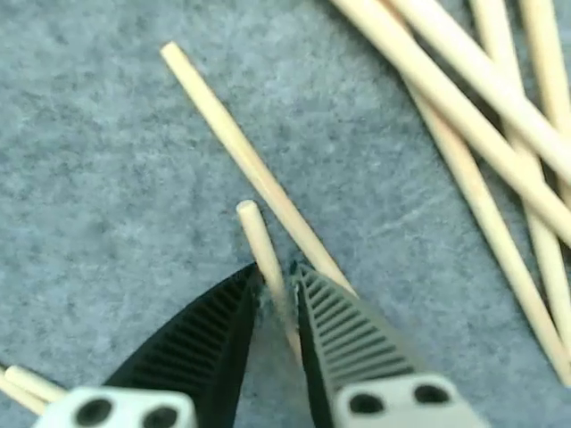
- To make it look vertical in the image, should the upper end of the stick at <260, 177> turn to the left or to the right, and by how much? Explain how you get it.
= Ends: upper <165, 45>; lower <347, 297>
Result: Turn it 36 degrees right
